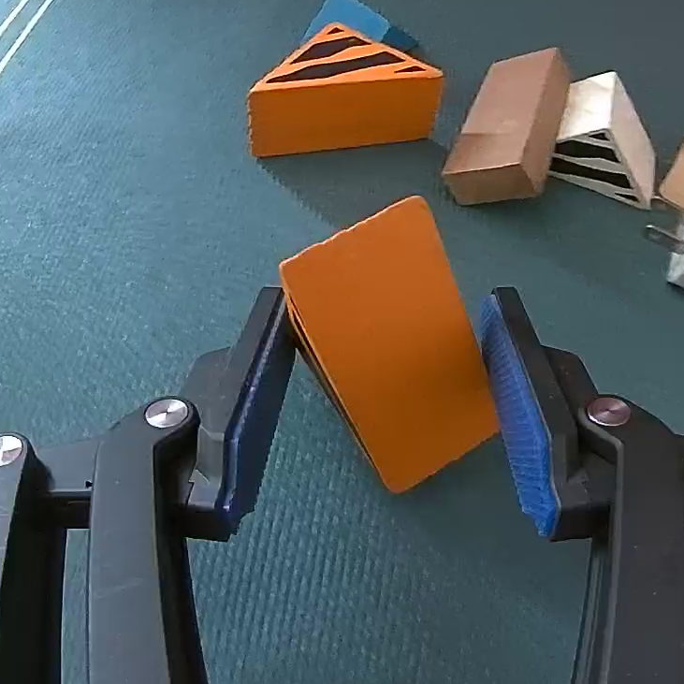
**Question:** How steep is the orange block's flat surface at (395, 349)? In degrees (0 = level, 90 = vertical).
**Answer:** 44 degrees

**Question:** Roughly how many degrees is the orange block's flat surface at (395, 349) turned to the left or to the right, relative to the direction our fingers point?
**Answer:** to the right by 22 degrees

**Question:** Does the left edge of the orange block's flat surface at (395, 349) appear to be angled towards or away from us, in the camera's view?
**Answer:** towards us

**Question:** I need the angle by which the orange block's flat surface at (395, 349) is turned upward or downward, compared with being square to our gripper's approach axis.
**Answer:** upward by 12 degrees

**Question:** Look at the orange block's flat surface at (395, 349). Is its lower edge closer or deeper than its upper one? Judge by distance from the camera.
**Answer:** deeper

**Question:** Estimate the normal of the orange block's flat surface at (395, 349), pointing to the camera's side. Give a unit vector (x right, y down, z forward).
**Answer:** [0.29, 0.35, -0.89]

